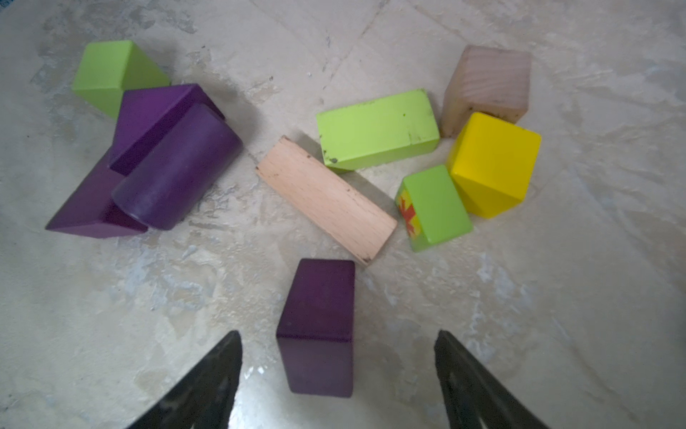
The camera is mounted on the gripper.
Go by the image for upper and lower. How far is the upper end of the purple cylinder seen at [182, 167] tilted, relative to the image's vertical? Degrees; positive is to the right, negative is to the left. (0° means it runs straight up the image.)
40

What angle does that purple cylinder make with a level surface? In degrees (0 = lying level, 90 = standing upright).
2 deg

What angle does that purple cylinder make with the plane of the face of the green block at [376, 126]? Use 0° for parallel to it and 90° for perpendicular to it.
2 deg

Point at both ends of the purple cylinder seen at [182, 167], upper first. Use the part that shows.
[221, 118] and [137, 220]

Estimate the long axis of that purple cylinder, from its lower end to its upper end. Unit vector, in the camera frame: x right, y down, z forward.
x=0.60, y=-0.79, z=0.13

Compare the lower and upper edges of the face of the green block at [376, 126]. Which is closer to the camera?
lower

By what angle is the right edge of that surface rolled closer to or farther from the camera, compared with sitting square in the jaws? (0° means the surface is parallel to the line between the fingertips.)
closer by 4 deg

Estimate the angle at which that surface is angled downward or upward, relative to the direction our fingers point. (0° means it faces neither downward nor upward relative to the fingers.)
up by 41 deg

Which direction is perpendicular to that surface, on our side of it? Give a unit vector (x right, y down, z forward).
x=-0.07, y=-0.25, z=-0.97

